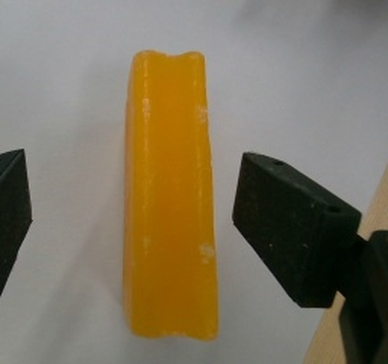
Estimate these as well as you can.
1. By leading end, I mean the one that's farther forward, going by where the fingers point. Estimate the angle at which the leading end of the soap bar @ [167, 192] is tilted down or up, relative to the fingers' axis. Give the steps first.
Ends: upper [162, 50]; lower [170, 338]
Axis, lower to upper (right, down, forward): [-0.05, -0.96, 0.26]
Fingers: [-0.23, -0.30, 0.92]
Result: Up by 57 degrees
